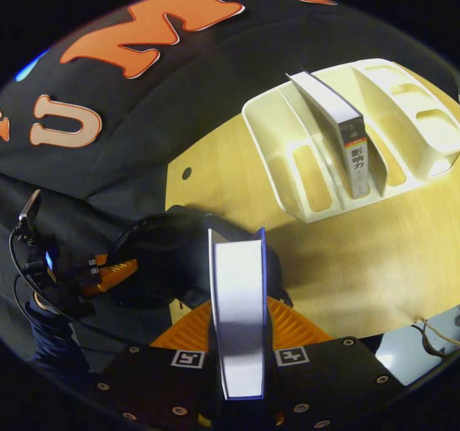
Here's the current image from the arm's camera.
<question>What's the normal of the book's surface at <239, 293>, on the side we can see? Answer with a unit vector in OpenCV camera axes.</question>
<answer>(-0.09, -0.24, -0.97)</answer>
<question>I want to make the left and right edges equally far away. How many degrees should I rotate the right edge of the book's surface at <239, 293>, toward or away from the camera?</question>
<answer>Turn it away from the camera by 2°.</answer>
